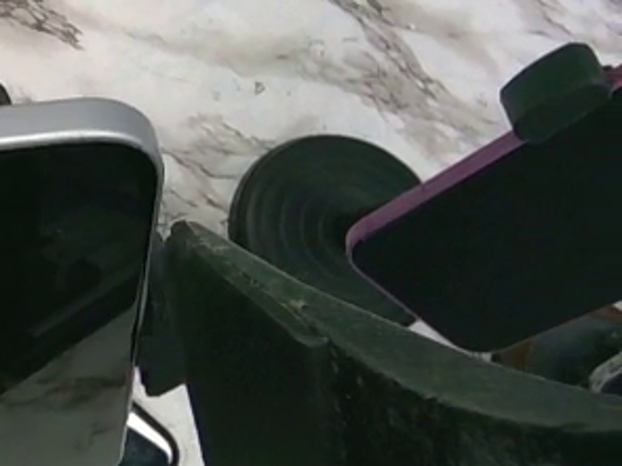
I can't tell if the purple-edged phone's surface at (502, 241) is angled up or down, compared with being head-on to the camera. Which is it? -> Down.
